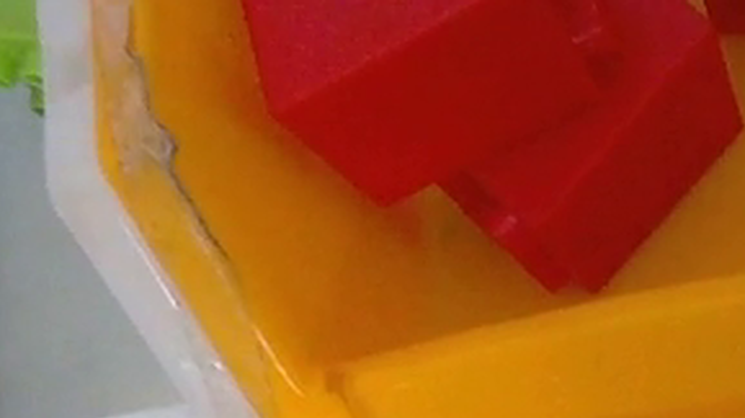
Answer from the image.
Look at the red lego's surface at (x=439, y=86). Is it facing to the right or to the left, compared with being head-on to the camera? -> Right.
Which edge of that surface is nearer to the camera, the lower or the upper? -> Upper.
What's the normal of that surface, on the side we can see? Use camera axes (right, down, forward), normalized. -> (0.29, 0.76, -0.58)
